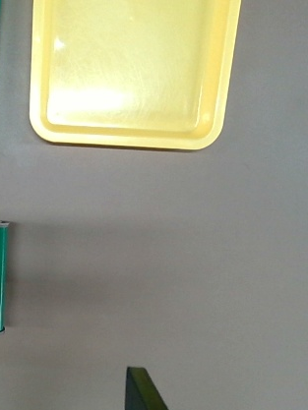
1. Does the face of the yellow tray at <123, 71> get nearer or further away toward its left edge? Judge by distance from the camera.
nearer
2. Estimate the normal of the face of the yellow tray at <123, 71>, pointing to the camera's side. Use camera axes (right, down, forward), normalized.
x=0.28, y=0.14, z=-0.95
